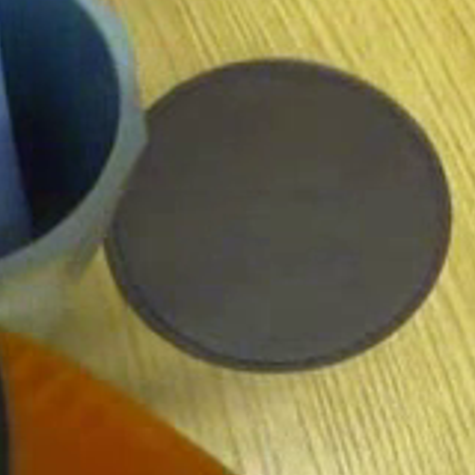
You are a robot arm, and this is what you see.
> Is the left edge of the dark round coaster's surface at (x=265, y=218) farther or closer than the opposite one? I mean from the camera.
Closer.
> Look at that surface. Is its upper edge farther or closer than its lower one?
Farther.
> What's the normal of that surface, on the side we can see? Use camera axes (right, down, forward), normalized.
[0.22, -0.23, -0.95]
